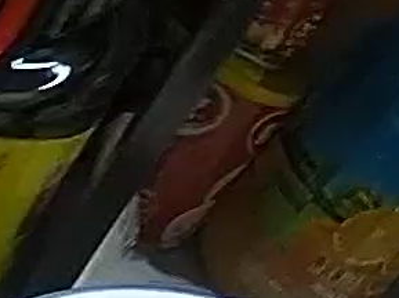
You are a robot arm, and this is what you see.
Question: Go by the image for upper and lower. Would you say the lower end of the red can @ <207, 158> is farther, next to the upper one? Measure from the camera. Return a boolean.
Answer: true

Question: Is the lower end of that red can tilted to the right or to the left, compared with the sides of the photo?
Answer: left

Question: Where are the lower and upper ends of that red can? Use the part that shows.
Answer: <151, 246> and <264, 70>

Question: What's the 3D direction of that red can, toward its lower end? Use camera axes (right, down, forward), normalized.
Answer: (-0.48, 0.76, 0.44)

